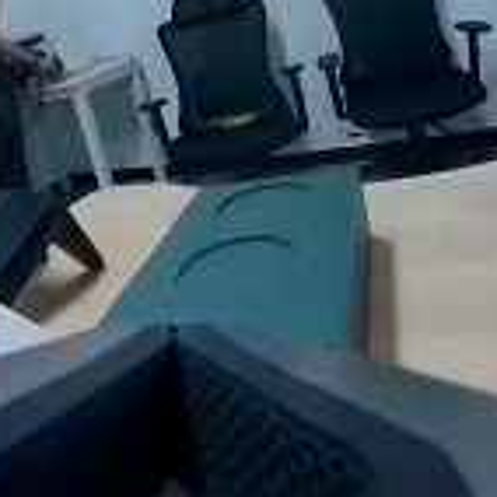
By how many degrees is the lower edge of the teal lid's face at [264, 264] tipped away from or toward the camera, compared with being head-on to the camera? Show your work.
Normal (right, down, forward): x=-0.24, y=-0.86, z=-0.45
Result: Toward by 60 degrees

